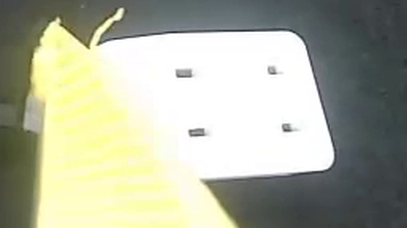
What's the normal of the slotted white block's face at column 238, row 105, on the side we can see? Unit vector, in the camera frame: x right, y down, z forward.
[0.54, -0.17, -0.82]

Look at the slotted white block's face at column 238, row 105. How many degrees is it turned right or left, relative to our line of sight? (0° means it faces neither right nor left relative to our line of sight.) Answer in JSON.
{"direction": "right", "degrees": 35}

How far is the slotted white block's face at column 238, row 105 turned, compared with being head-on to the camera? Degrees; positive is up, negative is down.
13

